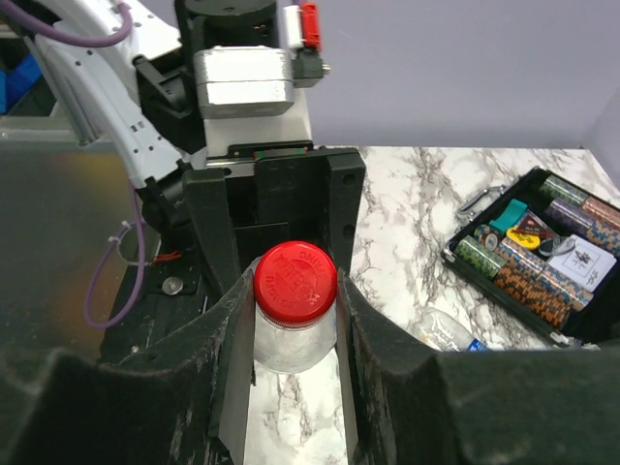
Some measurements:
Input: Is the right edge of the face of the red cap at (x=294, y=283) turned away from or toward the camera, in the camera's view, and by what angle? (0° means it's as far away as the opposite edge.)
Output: 2 deg away
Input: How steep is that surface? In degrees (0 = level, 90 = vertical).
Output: 16 deg
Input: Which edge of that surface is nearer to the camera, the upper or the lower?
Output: lower
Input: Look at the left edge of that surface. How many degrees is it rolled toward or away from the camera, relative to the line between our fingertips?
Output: 4 deg toward
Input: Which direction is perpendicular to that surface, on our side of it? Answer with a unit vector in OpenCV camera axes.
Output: x=0.06, y=-0.41, z=-0.91
